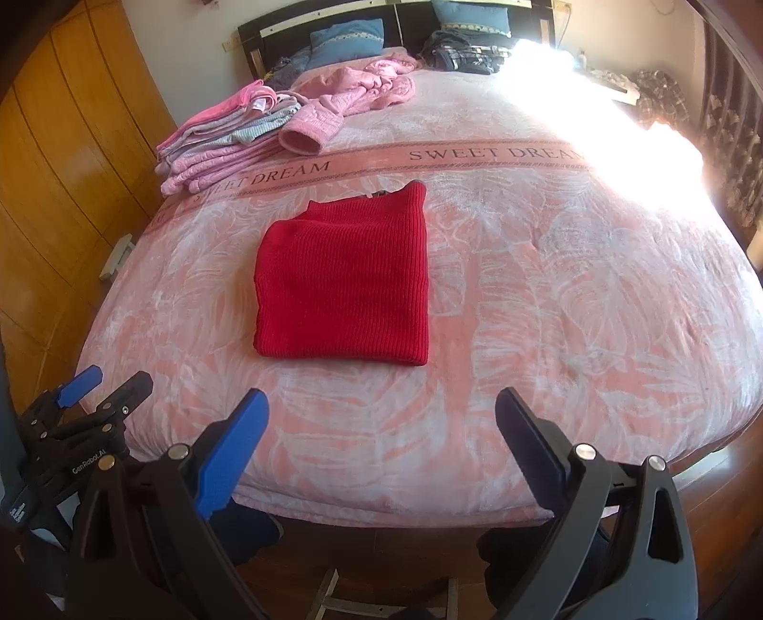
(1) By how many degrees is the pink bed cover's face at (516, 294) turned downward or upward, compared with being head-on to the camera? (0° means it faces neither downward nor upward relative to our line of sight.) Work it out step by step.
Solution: Normal (right, down, forward): x=-0.18, y=-0.53, z=-0.83
Result: 36° upward
